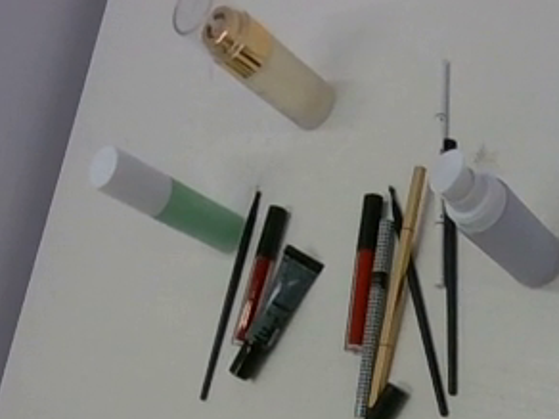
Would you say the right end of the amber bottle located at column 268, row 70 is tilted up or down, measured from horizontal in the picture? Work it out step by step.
Ends: right column 328, row 114; left column 205, row 22
Result: down

